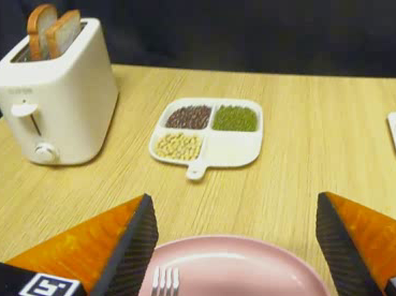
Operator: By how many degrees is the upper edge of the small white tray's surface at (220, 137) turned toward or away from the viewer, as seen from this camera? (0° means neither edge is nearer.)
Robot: 46 degrees away
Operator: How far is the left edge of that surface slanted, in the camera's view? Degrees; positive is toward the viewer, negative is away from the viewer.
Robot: -6
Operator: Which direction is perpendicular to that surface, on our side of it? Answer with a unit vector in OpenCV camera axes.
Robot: x=-0.11, y=-0.70, z=-0.71
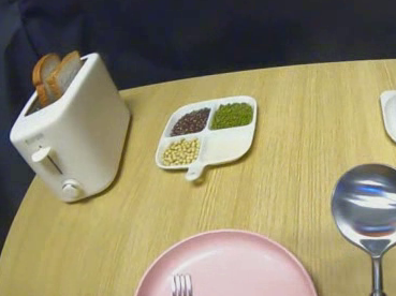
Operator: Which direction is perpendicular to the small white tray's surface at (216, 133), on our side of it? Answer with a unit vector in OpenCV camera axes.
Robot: x=-0.35, y=-0.69, z=-0.64
